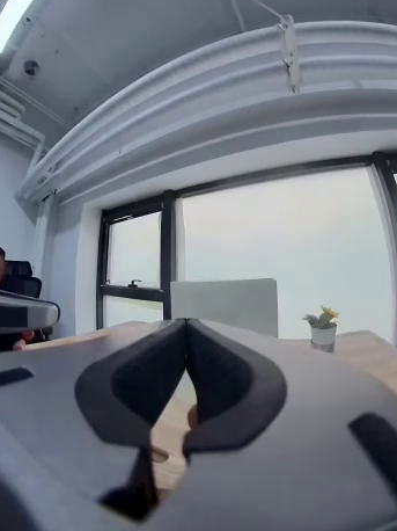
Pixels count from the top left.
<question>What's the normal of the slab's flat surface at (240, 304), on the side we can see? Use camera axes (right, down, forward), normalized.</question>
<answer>(-0.29, 0.00, -0.96)</answer>
